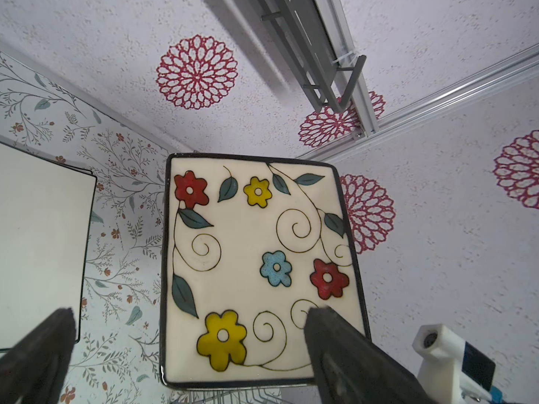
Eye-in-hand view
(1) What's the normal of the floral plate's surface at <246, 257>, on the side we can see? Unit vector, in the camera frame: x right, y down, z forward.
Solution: [0.43, -0.26, -0.87]
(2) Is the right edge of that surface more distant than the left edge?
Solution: yes
